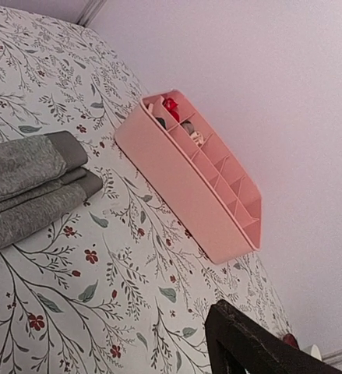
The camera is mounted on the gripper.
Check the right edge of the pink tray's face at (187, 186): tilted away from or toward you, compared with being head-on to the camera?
Toward me
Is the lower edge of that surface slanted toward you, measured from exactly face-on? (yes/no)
No
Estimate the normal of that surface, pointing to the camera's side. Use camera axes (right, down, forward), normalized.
[-0.38, 0.44, -0.81]
